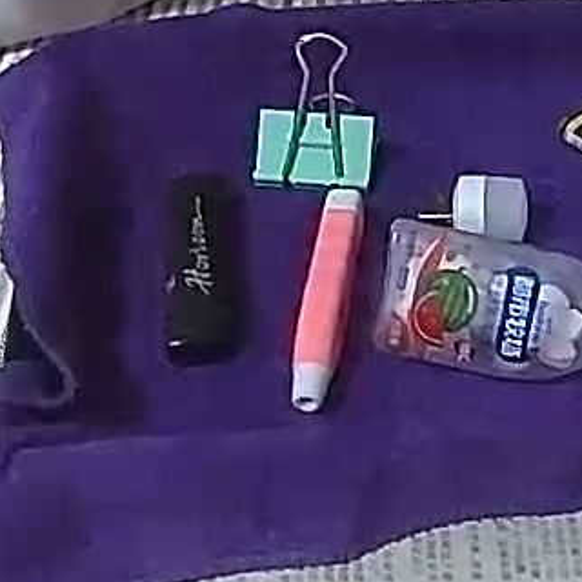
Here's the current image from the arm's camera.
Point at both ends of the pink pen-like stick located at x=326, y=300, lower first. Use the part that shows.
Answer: x=306, y=412 and x=347, y=188
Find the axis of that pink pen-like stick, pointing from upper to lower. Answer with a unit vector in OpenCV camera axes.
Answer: (-0.16, 0.74, -0.66)
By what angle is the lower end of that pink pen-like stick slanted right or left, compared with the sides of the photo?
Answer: 11° left
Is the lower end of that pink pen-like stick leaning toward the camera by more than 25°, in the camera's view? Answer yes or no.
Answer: yes
